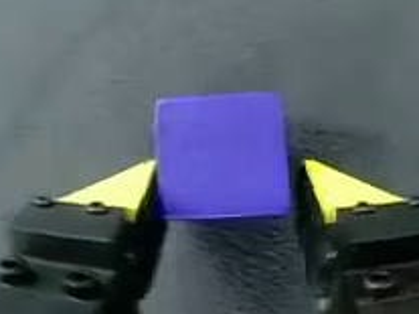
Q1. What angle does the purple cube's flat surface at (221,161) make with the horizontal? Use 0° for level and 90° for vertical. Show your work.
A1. Normal (right, down, forward): x=-0.09, y=-0.10, z=-0.99
Up: x=-0.10, y=-0.11, z=-0.99
Result: 1 degree

